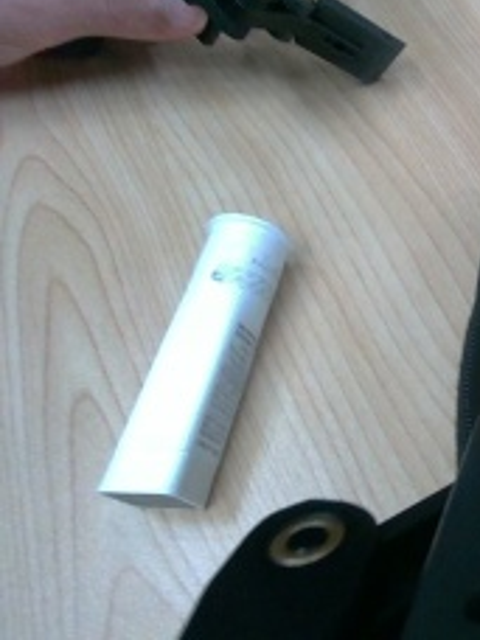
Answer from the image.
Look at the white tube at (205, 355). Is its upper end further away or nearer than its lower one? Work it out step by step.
Ends: upper (257, 220); lower (148, 505)
Axis, lower to upper (right, down, forward): (0.28, -0.89, 0.37)
Result: further away
